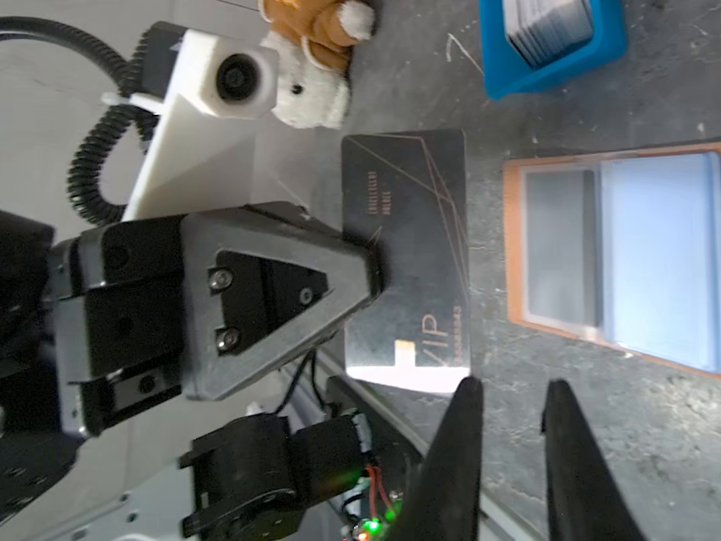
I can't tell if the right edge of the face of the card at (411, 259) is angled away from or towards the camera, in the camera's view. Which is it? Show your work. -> Normal (right, down, forward): (-0.67, 0.19, -0.71)
Result: Towards
